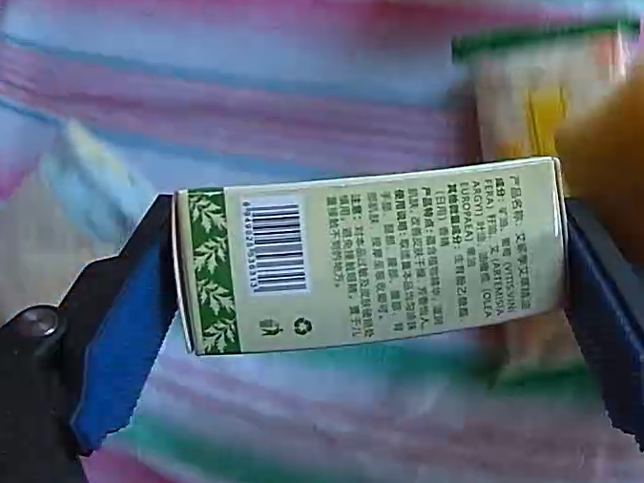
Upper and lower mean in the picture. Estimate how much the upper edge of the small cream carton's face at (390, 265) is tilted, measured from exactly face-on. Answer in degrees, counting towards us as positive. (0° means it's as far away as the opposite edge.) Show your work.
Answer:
Normal (right, down, forward): [0.00, -0.09, -1.00]
Result: -3
